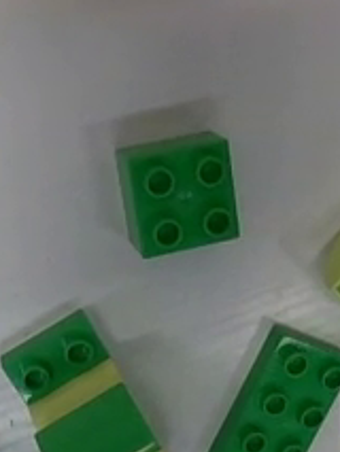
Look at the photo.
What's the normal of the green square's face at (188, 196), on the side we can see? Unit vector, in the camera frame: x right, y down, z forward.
x=0.23, y=0.23, z=-0.94

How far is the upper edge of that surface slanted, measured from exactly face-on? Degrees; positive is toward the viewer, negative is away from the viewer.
12

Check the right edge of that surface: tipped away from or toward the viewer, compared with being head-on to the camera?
away from the viewer

